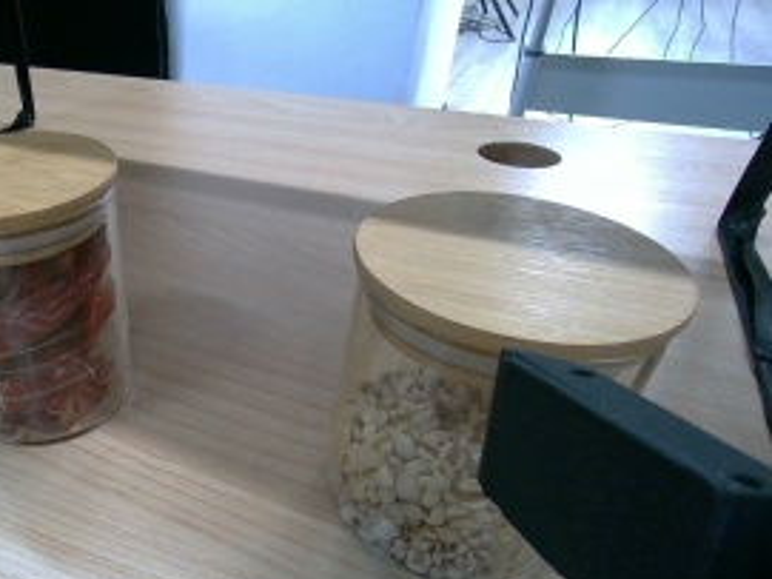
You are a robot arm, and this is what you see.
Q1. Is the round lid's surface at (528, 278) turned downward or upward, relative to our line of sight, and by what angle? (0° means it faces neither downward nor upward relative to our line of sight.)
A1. upward by 61°

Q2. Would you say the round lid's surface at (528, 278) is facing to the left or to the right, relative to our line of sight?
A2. to the right

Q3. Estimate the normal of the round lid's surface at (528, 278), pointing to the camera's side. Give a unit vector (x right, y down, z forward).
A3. [0.15, -0.84, -0.52]

